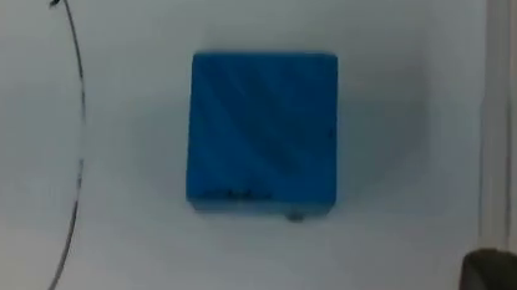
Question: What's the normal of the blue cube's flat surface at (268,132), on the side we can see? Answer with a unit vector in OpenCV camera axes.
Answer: [-0.02, -0.17, -0.98]

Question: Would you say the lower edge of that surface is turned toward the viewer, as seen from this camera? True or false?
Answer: True

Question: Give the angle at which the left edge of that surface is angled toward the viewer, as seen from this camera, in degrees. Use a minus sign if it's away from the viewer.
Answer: 0

